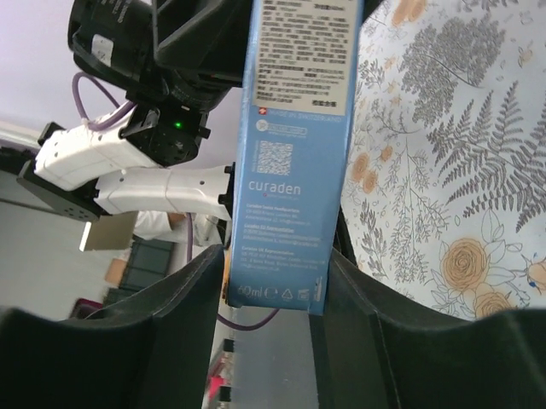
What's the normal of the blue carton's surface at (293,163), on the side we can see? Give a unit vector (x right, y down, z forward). x=-0.01, y=0.03, z=-1.00
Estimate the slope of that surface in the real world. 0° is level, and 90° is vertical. 75 deg.
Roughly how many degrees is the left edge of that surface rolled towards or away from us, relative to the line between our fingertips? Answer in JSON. {"direction": "none", "degrees": 0}
